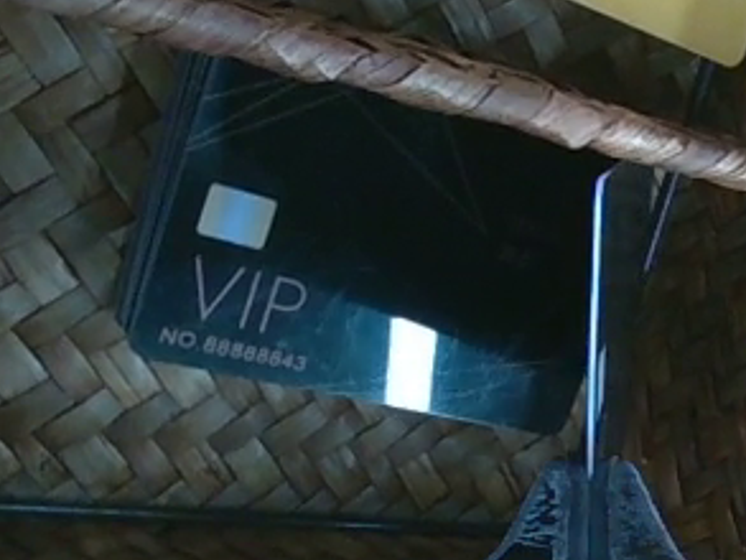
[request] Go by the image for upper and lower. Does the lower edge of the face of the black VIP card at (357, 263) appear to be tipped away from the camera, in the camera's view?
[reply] Yes
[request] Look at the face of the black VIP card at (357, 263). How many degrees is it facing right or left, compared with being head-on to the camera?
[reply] Right by 13°
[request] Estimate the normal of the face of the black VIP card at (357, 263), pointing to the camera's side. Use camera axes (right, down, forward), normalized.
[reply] [0.23, 0.27, -0.94]
